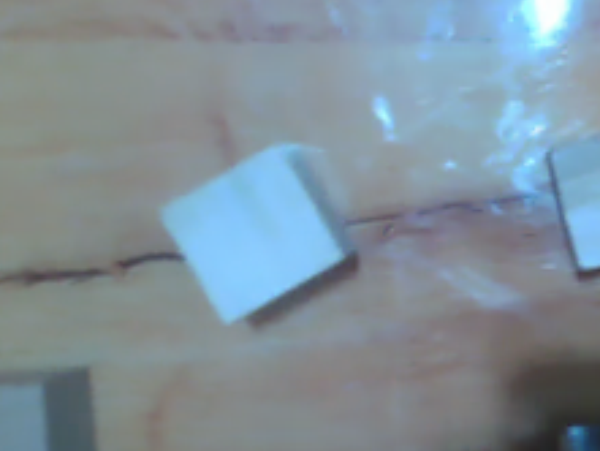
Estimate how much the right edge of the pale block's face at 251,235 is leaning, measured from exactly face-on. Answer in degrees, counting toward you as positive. 11
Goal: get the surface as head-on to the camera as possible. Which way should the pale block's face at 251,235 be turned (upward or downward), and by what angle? Turn it 3 degrees up
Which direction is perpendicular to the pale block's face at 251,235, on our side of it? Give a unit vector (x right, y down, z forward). [-0.15, 0.04, -0.99]
